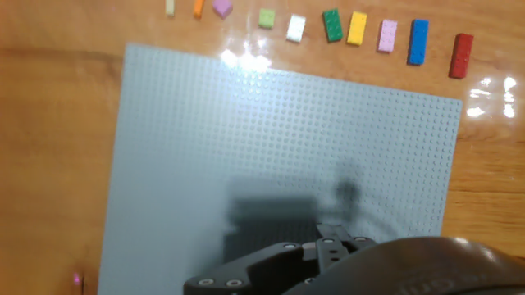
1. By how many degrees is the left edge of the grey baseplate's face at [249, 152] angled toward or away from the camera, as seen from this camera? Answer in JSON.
{"direction": "none", "degrees": 0}
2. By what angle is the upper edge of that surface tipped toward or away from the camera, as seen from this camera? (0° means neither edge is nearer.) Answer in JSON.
{"direction": "toward", "degrees": 3}
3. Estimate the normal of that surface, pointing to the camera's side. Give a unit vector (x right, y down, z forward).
x=0.04, y=0.04, z=-1.00
